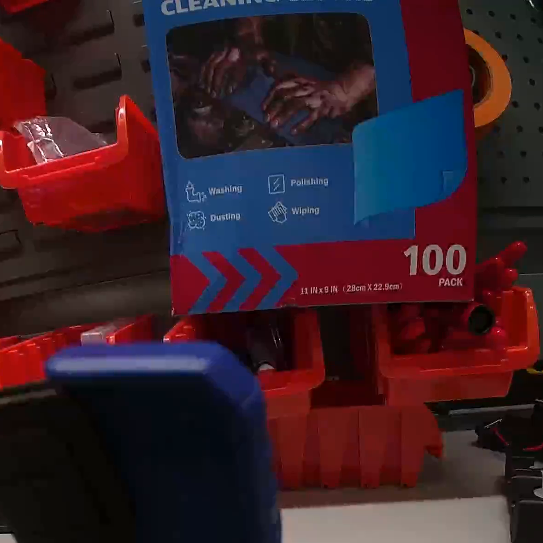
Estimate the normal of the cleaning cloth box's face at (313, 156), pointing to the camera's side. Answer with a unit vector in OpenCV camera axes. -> [0.06, 0.04, -1.00]
